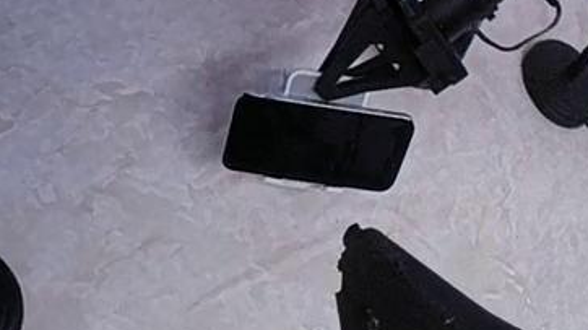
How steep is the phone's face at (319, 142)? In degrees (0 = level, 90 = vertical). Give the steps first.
Normal (right, down, forward): x=0.06, y=0.52, z=-0.85
Up: x=0.29, y=-0.39, z=-0.87
Result: 56 deg
